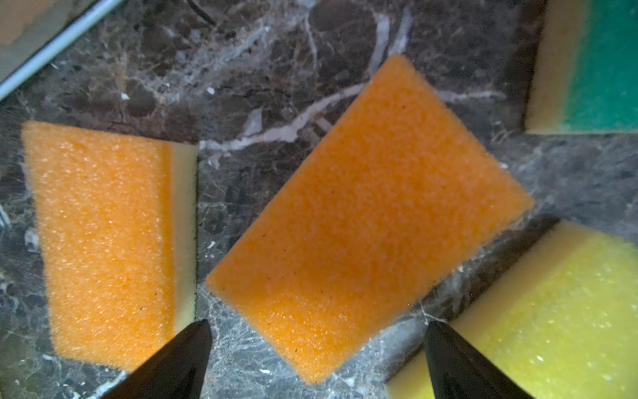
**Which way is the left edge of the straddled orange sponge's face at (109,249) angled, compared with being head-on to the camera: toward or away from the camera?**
Away.

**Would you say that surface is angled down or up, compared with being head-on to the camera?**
Down.

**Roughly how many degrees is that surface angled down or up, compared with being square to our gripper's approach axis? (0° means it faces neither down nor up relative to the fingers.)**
14° up.

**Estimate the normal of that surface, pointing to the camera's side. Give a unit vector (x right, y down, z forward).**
(-0.13, 0.18, -0.97)

